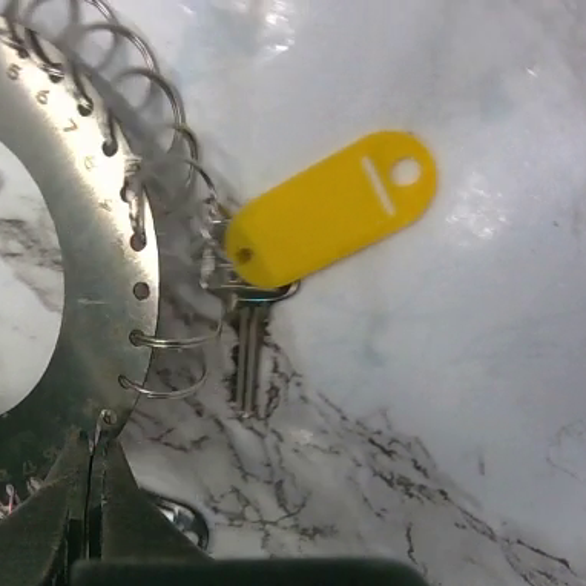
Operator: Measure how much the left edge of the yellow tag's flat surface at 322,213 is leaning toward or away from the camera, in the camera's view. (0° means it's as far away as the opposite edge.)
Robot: away by 1 deg
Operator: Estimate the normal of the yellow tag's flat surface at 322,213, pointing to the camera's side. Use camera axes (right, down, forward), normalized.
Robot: x=-0.06, y=0.14, z=-0.99
